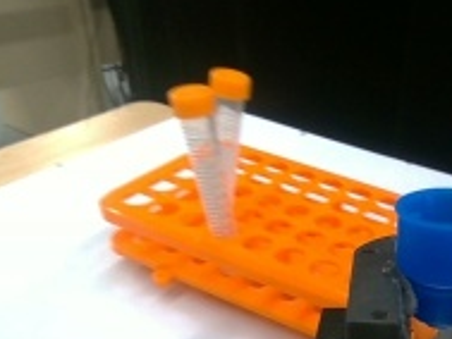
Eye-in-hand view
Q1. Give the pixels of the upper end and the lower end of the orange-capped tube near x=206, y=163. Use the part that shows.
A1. x=186, y=85 and x=225, y=235

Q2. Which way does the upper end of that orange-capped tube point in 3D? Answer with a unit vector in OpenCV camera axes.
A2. x=-0.18, y=-0.88, z=-0.45

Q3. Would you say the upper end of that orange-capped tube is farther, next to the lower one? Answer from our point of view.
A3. no

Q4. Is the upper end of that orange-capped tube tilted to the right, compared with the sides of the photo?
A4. no

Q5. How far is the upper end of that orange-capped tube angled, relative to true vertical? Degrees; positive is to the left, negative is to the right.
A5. 8

